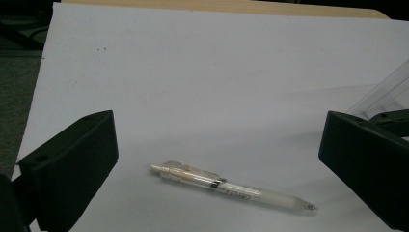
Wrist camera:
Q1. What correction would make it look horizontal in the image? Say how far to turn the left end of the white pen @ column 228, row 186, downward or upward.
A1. Turn it down by 16°.

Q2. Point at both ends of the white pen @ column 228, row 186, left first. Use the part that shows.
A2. column 151, row 164 and column 317, row 211

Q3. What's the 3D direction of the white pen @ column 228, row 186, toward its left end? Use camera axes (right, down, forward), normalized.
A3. [-0.96, -0.28, -0.02]

